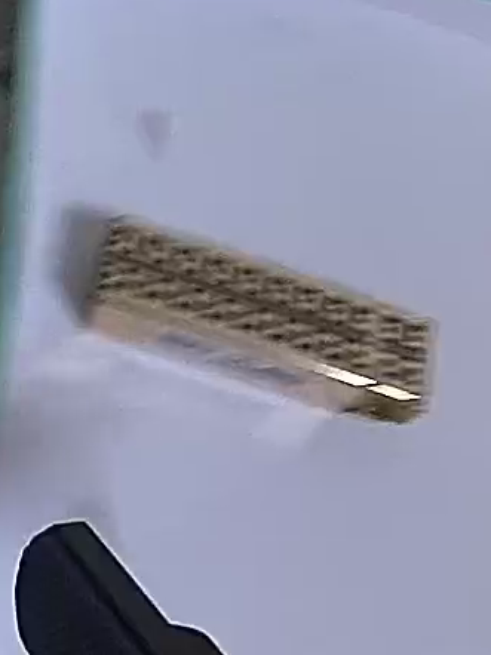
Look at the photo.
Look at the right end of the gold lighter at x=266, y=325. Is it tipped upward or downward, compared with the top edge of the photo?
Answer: Down
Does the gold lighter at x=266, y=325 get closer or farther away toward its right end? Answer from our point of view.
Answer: Farther away
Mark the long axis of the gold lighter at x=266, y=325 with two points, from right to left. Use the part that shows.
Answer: x=431, y=387 and x=96, y=267
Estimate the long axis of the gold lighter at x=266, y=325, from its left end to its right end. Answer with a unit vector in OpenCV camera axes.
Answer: [0.92, 0.30, 0.24]
